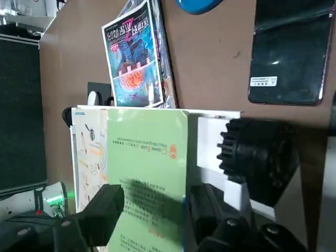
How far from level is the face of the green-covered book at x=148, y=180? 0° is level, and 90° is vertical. 15°.
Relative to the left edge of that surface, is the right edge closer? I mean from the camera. Yes.
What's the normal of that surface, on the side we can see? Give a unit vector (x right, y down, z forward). [-0.59, 0.04, -0.81]
